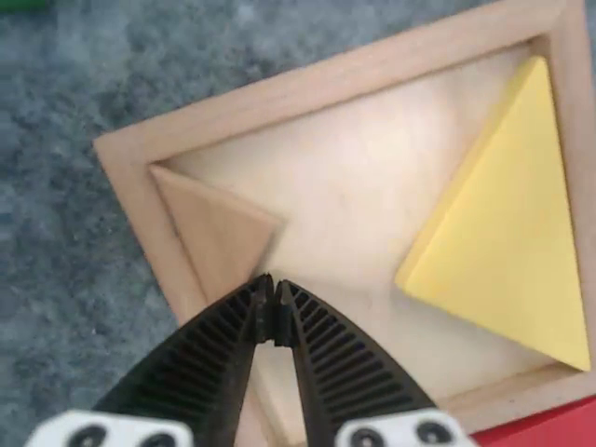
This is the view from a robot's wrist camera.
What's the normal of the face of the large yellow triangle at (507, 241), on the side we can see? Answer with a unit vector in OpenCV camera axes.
x=0.03, y=0.26, z=-0.97
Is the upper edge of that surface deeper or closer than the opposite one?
Closer.
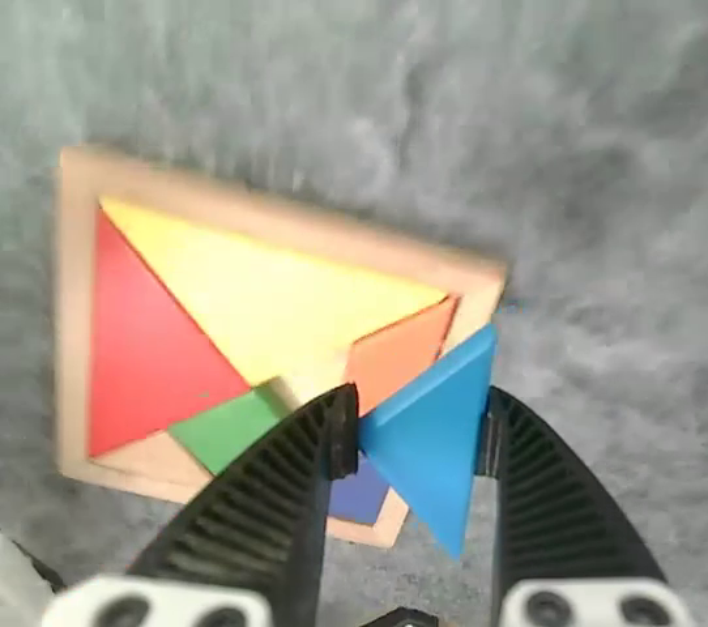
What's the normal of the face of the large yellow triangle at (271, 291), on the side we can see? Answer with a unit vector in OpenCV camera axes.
x=-0.16, y=0.48, z=-0.86
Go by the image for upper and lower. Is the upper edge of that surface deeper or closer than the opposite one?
Closer.
